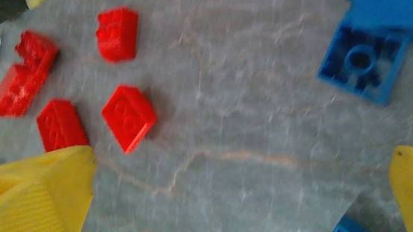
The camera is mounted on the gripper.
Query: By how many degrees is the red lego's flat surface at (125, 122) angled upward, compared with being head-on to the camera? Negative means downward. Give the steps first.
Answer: Normal (right, down, forward): [-0.54, -0.06, -0.84]
Result: 5
